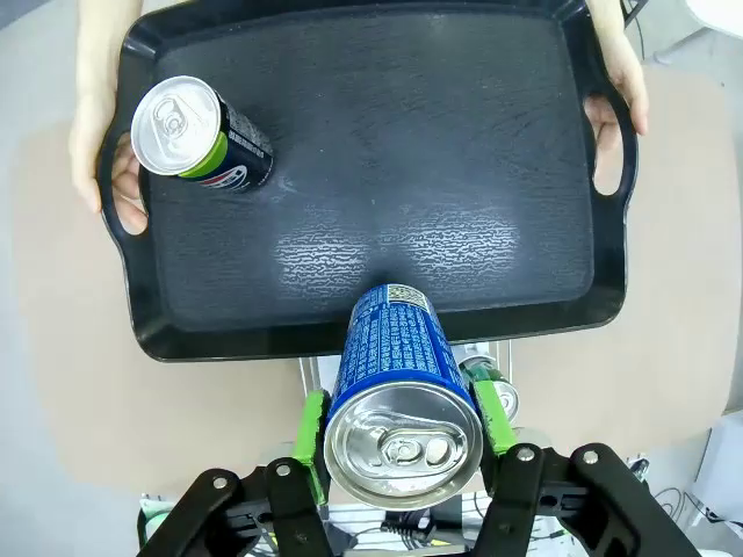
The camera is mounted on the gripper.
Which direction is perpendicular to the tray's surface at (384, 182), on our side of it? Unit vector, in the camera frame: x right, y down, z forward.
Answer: (-0.01, 0.14, -0.99)
